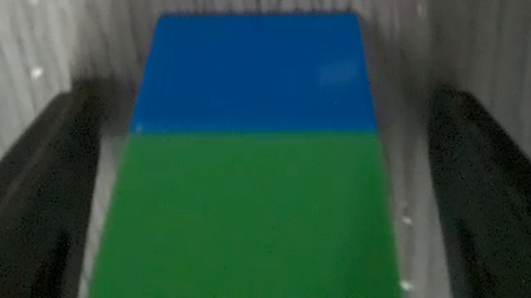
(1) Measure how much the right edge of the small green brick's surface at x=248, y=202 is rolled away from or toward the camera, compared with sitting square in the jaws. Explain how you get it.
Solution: Normal (right, down, forward): (-0.01, -0.50, -0.86)
Line between the fingertips: (1.00, 0.01, -0.02)
Result: 0 deg
